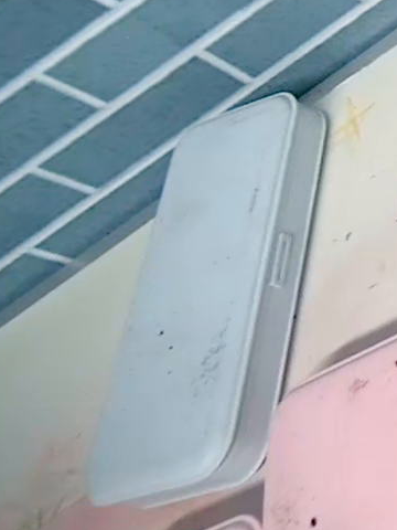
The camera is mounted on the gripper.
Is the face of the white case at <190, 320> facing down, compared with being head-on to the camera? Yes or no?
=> No
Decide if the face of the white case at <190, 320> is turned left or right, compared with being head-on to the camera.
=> Left
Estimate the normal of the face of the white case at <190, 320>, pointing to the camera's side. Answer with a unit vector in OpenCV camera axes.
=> [-0.76, -0.35, -0.54]
